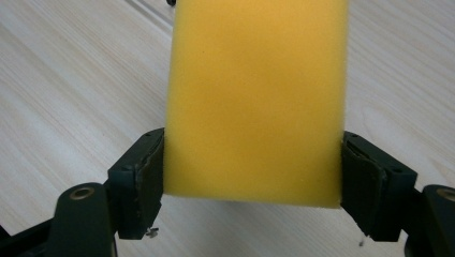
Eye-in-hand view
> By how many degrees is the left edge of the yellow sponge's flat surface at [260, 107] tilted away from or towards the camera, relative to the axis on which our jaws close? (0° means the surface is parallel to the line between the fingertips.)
away by 3°
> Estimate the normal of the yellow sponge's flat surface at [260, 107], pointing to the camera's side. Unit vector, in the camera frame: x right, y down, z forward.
(-0.05, -0.03, -1.00)
